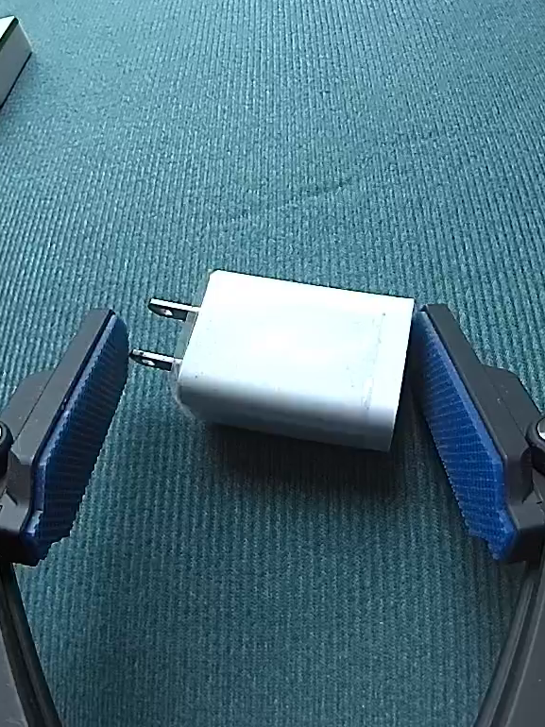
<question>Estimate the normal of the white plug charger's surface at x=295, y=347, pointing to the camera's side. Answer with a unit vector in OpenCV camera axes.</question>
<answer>x=-0.12, y=-0.31, z=-0.94</answer>
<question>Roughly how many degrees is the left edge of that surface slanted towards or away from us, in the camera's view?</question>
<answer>Away by 5°.</answer>
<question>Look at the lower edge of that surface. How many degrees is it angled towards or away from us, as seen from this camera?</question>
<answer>Towards by 20°.</answer>
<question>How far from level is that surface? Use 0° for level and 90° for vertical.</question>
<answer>6°.</answer>
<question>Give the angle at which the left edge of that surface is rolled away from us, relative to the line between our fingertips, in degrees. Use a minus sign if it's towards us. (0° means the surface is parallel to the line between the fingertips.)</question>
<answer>7</answer>
